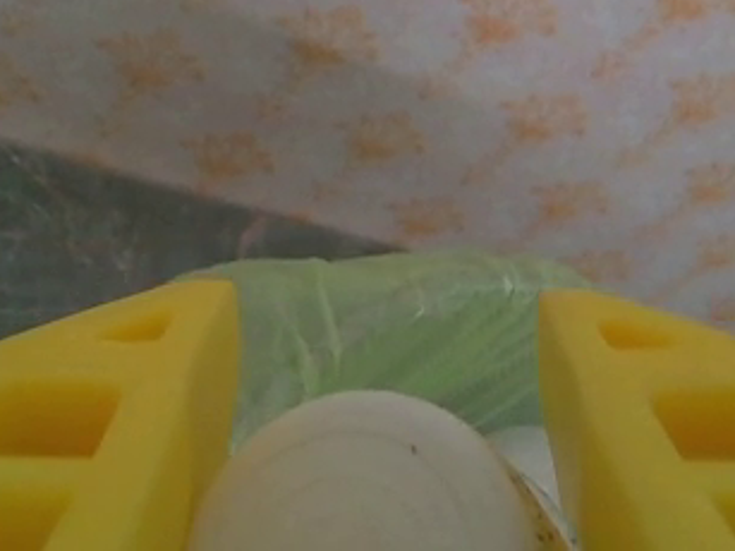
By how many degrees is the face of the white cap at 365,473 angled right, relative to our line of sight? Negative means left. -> 4
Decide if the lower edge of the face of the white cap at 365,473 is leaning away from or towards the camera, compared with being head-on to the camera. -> Towards
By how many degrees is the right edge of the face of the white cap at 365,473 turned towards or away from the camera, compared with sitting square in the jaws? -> Away by 5 deg
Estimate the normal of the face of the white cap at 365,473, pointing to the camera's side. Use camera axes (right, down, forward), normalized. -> (0.06, -0.53, -0.84)
